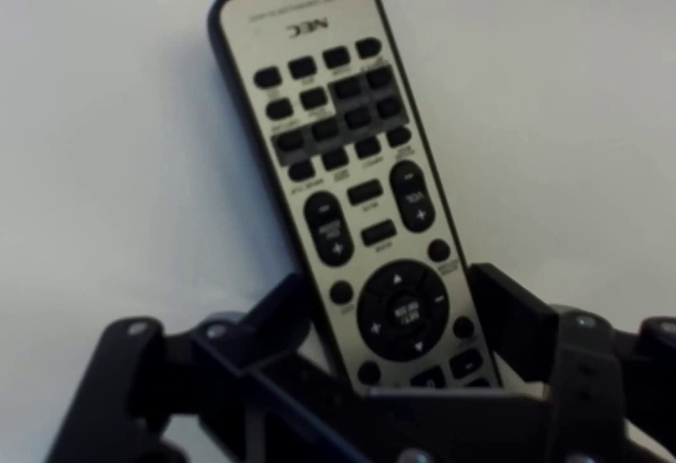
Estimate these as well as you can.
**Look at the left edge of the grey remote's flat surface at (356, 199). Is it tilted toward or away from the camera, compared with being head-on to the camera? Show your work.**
Normal (right, down, forward): (0.29, 0.02, -0.96)
Result: toward

